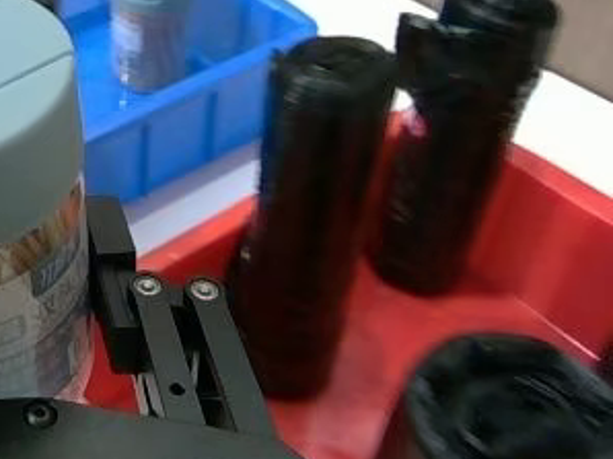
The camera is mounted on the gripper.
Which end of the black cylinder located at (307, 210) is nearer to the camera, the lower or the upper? Upper.
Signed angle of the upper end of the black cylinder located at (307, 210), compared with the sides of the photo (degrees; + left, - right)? -10
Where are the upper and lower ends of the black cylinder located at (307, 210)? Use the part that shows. (338, 35) and (273, 396)
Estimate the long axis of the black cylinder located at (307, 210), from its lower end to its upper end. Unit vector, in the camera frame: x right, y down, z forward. x=0.16, y=-0.70, z=-0.69
